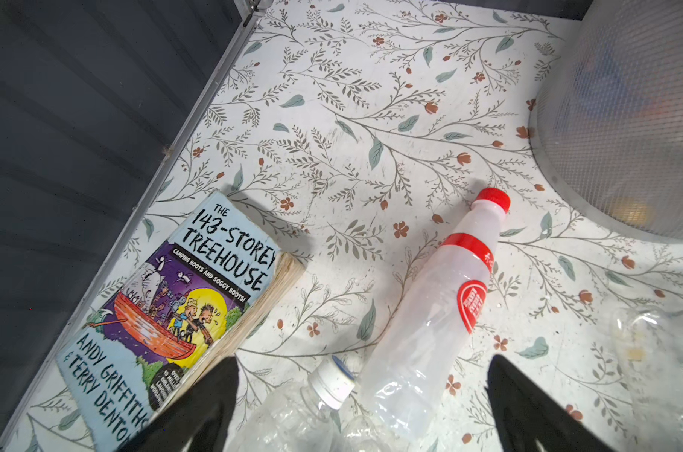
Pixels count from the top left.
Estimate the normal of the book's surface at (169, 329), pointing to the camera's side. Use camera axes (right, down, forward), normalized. x=-0.23, y=-0.40, z=-0.89
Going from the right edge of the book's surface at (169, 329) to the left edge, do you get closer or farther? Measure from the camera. farther
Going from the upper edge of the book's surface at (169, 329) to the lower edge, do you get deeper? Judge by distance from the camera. no
